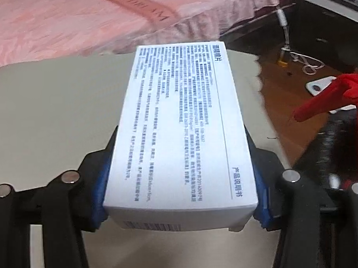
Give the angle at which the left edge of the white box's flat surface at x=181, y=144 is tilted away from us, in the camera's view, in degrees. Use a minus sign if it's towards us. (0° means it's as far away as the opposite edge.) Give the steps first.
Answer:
Normal (right, down, forward): x=-0.03, y=-0.58, z=-0.82
Result: 2
